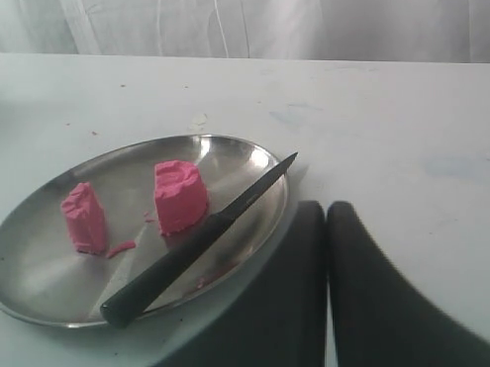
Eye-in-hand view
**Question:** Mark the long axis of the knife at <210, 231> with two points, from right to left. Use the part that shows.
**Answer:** <297, 154> and <107, 322>

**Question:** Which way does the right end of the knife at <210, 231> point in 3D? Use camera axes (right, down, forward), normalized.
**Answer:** (0.58, -0.48, 0.66)

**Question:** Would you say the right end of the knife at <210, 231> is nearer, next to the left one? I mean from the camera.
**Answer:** Nope

